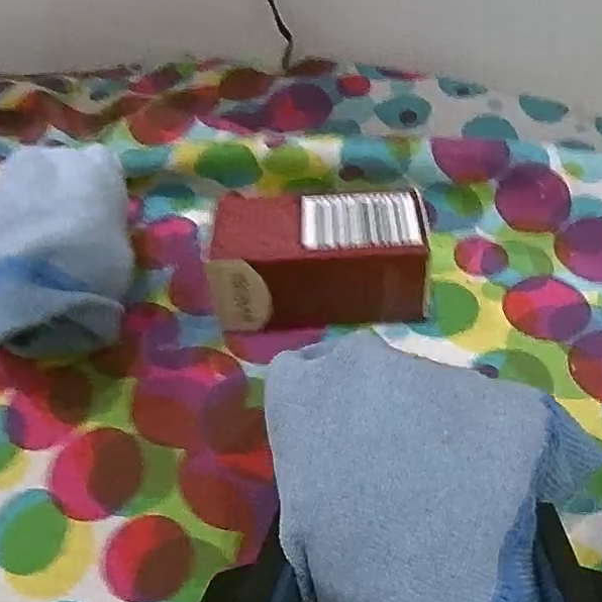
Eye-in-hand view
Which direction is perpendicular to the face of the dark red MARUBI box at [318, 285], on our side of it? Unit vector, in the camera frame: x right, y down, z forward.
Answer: (0.01, 0.69, -0.73)
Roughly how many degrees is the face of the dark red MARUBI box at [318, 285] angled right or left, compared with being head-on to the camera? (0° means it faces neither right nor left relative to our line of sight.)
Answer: 2° right.
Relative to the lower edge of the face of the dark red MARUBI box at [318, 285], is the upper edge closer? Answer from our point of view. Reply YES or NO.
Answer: YES
